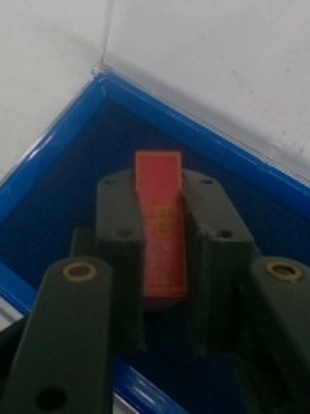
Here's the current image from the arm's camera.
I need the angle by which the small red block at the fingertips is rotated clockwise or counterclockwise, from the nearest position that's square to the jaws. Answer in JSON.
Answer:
{"direction": "CCW", "degrees": 6}
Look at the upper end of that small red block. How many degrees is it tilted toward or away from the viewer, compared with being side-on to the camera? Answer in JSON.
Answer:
{"direction": "away", "degrees": 16}
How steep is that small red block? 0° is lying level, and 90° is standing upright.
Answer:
1°
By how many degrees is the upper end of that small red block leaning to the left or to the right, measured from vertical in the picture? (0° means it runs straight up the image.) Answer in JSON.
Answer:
{"direction": "left", "degrees": 7}
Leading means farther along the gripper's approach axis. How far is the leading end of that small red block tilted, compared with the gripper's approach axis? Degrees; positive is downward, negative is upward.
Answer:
-50
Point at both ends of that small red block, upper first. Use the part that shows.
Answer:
154,149 and 173,302
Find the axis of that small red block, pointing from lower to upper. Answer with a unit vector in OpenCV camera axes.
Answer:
x=-0.11, y=-0.95, z=0.31
